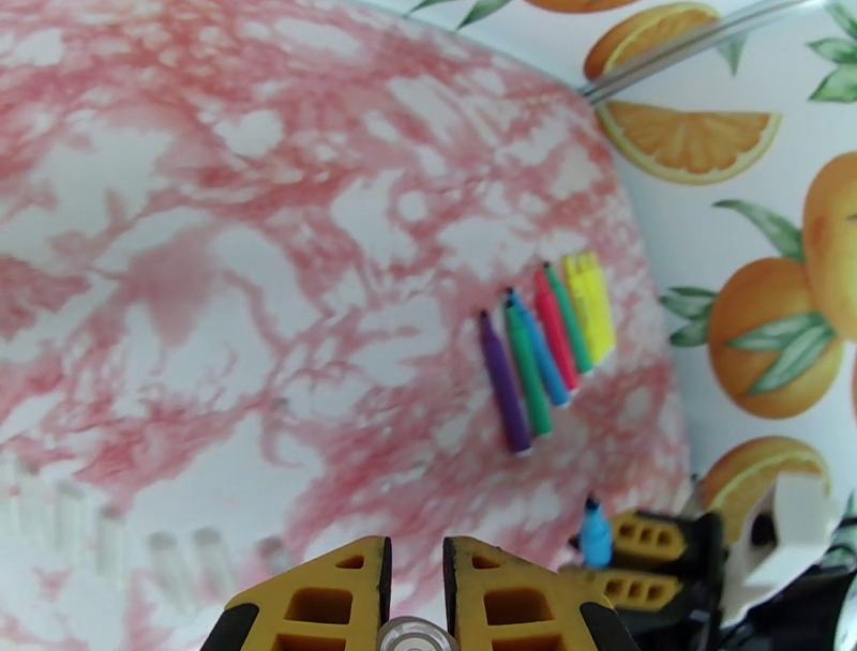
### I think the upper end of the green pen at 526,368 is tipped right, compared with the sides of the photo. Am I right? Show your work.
Ends: upper 507,301; lower 543,435
Result: No.

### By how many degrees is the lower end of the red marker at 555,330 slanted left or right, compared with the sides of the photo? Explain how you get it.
Ends: lower 572,390; upper 535,271
Result: 17° right.

